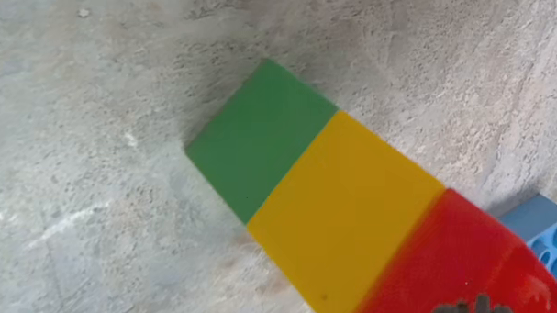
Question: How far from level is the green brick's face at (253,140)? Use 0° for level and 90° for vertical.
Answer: 84 degrees

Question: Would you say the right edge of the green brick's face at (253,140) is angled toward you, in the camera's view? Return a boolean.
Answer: True

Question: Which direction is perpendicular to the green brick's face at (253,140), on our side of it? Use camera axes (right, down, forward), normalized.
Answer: x=-0.59, y=-0.40, z=-0.70

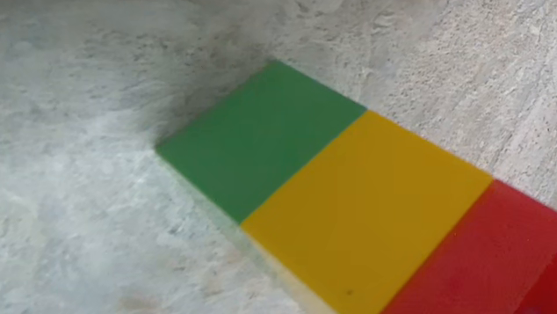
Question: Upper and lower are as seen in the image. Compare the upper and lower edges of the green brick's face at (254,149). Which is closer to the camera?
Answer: The lower edge

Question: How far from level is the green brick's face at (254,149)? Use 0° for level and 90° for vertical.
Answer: 88 degrees

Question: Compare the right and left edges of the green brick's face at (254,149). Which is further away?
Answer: The left edge

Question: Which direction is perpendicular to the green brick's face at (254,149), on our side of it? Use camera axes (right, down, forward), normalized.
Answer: x=-0.44, y=-0.65, z=-0.62

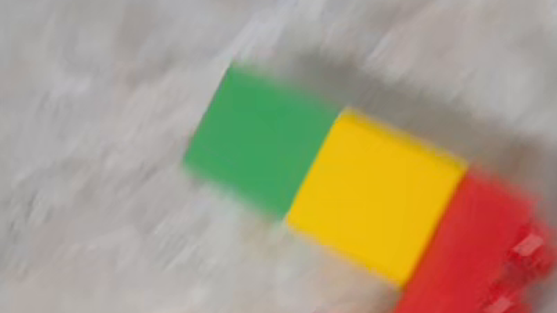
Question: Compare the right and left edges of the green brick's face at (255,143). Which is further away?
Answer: The left edge

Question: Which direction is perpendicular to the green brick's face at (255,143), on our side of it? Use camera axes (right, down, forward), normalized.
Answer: x=-0.42, y=-0.31, z=-0.85

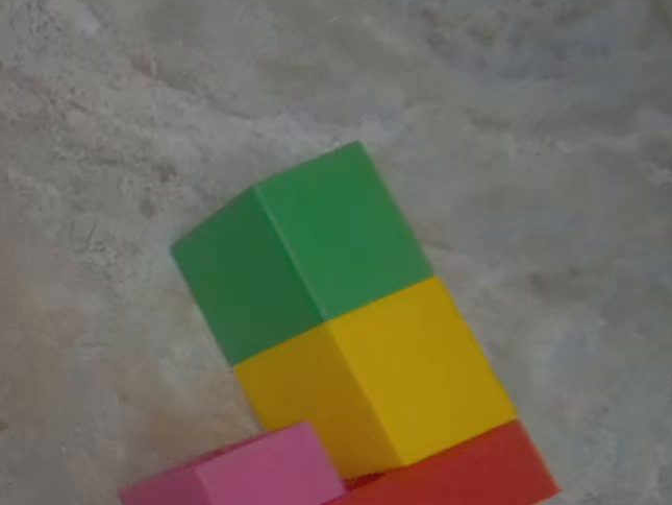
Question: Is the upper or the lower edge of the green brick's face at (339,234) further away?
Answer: The upper edge

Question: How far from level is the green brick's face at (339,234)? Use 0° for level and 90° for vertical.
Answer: 1 degree

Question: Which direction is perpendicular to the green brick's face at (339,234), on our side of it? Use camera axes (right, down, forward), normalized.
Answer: x=0.62, y=-0.39, z=-0.68

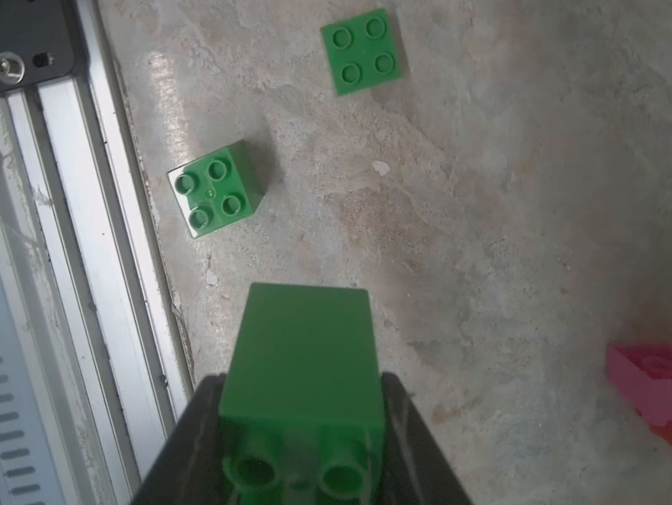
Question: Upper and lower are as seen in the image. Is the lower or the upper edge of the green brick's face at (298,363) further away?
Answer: The upper edge

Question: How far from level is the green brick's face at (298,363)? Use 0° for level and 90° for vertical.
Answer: 77 degrees

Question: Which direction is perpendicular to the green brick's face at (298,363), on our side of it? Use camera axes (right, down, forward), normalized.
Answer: x=0.04, y=-0.86, z=-0.51

